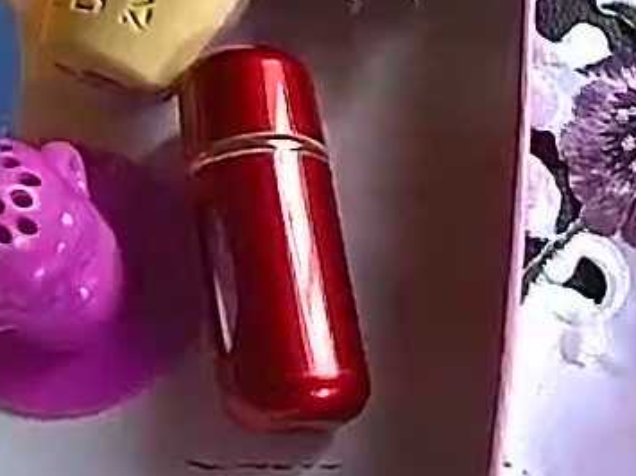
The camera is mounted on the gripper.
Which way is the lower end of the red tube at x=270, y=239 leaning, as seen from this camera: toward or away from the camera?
Toward

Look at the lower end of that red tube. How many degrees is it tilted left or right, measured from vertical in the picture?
8 deg right

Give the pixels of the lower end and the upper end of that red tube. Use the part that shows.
x=300, y=430 and x=246, y=46

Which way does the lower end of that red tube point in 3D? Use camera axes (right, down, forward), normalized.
[0.13, 0.94, -0.30]

